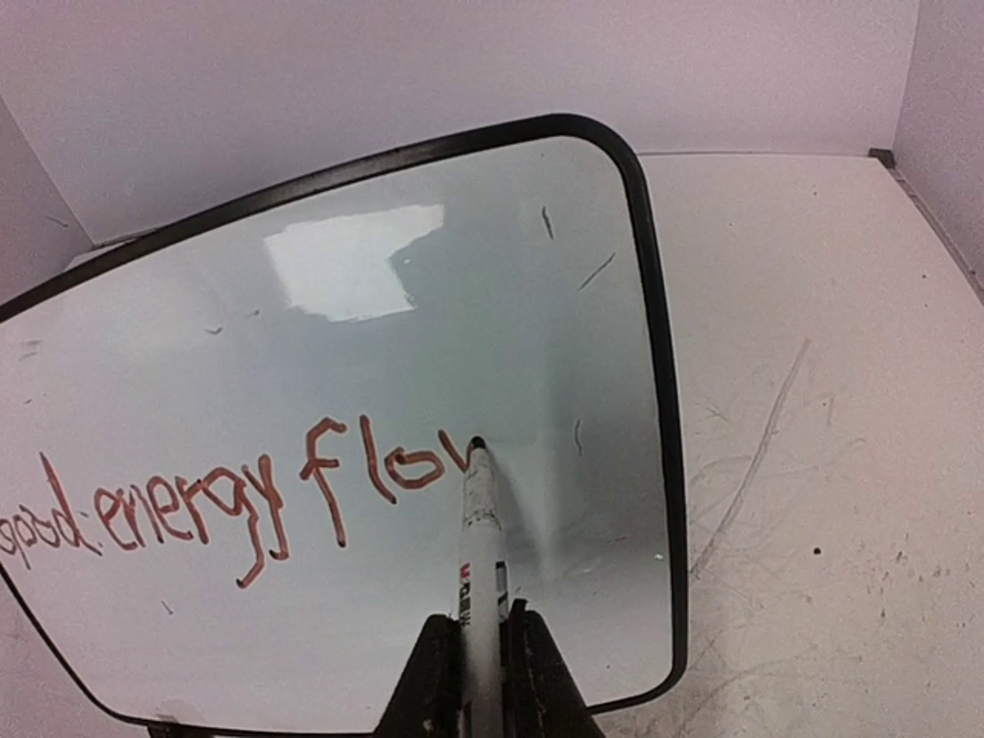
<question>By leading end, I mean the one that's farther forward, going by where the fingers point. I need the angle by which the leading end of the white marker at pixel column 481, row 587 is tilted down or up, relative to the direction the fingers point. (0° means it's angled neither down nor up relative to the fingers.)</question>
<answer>Down by 7°.</answer>
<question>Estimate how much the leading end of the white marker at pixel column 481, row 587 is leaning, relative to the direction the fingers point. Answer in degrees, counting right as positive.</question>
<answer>-1</answer>
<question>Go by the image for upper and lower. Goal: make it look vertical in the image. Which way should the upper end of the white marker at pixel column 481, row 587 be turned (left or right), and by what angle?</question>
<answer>Turn it right by 1°.</answer>
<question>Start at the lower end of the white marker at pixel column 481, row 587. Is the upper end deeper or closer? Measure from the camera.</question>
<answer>Deeper.</answer>
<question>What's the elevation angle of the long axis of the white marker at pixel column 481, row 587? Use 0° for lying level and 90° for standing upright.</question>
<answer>30°.</answer>
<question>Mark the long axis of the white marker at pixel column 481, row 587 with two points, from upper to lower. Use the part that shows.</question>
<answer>column 479, row 437 and column 484, row 737</answer>
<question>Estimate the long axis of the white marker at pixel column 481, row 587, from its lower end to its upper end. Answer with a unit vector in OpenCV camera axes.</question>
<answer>[-0.03, -0.32, 0.95]</answer>
